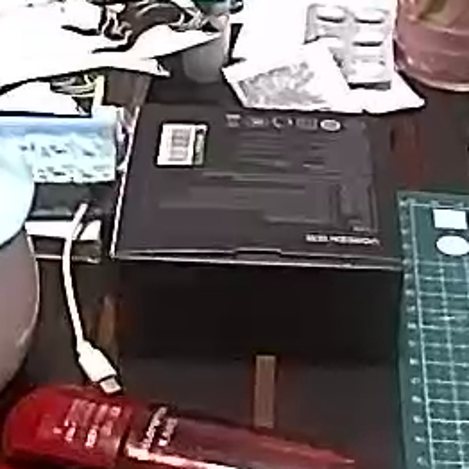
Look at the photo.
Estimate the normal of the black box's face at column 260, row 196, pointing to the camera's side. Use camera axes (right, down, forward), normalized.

(0.00, -0.81, -0.59)

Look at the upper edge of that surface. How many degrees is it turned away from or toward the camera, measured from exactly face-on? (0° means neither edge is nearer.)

55° away

